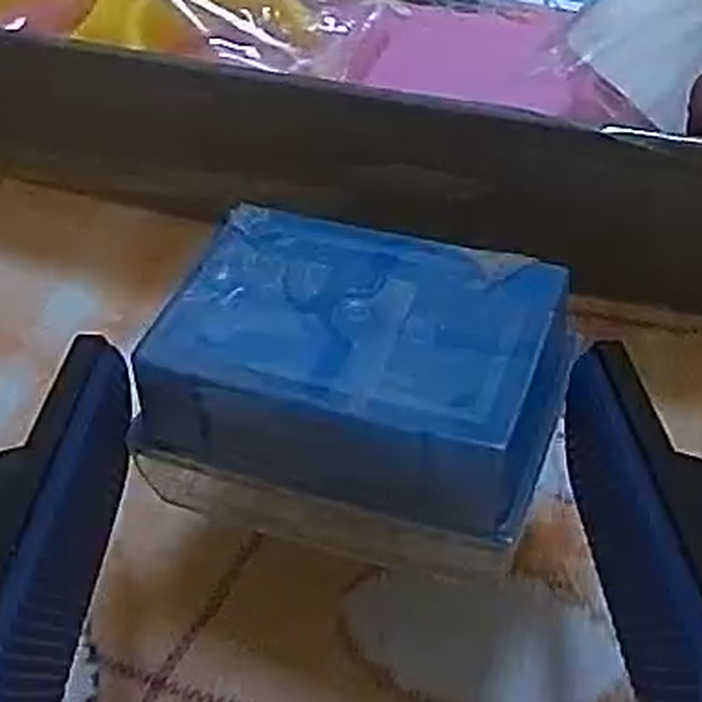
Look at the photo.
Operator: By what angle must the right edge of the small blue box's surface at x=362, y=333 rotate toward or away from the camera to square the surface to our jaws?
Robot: turn it away from the camera by 6 deg
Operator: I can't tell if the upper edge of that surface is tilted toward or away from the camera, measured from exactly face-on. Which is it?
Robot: away
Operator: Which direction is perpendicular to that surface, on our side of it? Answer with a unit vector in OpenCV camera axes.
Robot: [-0.09, -0.63, -0.77]
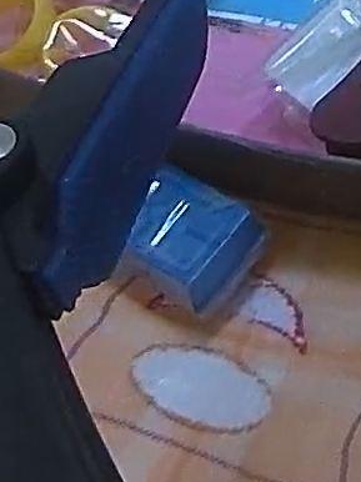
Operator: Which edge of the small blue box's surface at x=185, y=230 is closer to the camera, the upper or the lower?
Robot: lower
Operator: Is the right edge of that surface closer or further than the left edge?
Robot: closer
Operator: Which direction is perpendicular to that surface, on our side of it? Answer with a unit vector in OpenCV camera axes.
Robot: [-0.24, -0.45, -0.86]
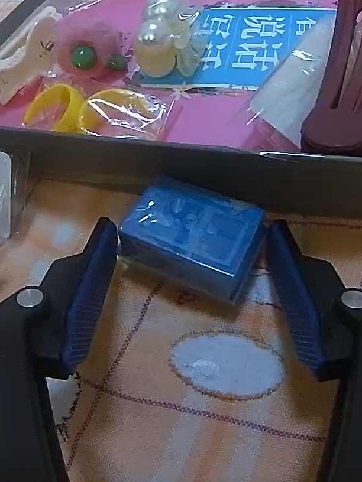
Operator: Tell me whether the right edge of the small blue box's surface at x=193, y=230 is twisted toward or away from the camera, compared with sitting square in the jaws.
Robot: toward
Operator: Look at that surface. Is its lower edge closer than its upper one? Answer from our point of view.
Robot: yes
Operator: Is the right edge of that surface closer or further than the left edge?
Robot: closer
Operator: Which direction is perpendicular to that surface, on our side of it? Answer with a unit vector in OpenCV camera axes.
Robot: [-0.18, -0.44, -0.88]
